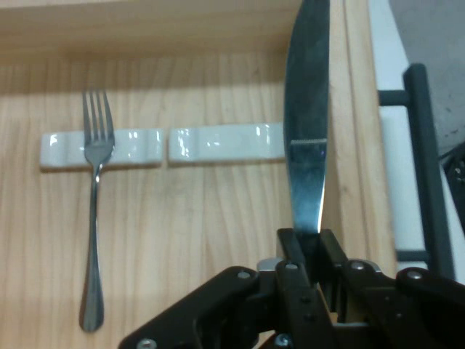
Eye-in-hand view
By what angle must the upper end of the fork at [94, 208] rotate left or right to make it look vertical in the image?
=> turn it left by 2 degrees
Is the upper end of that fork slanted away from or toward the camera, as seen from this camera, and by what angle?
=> away from the camera by 6 degrees
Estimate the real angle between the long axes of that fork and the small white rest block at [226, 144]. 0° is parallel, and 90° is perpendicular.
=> 88 degrees
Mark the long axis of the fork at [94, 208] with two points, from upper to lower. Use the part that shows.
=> [97, 91] and [90, 331]
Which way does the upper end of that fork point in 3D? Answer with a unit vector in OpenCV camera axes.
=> [-0.02, -0.98, 0.17]
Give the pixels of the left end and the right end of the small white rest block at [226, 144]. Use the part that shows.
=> [168, 147] and [283, 140]
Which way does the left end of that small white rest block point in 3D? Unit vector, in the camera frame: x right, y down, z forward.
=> [-1.00, 0.06, 0.06]
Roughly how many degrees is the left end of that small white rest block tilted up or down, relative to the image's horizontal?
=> down by 4 degrees
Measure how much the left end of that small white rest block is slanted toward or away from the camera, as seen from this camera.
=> away from the camera by 4 degrees
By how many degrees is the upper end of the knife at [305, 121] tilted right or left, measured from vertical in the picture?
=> left by 1 degree
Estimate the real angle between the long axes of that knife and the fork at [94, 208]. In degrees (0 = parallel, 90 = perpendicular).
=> 18 degrees
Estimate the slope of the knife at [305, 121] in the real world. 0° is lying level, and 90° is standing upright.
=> 22 degrees
